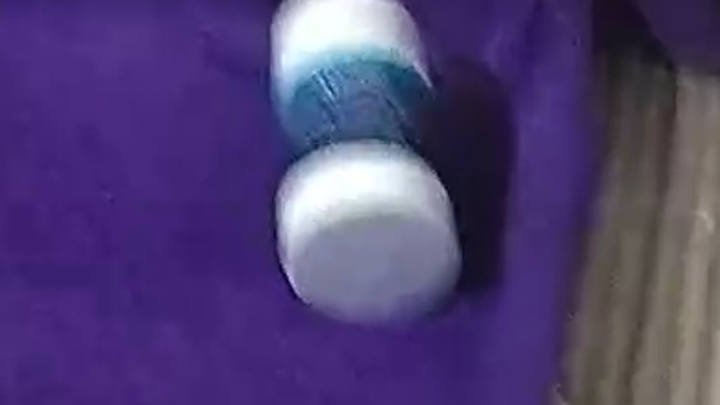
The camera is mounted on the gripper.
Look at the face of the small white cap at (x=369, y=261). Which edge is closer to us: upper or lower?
The upper edge.
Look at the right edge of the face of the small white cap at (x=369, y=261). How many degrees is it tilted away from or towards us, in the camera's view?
0 degrees.
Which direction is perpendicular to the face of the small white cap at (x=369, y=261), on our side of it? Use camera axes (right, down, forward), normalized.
[0.00, 0.63, -0.78]
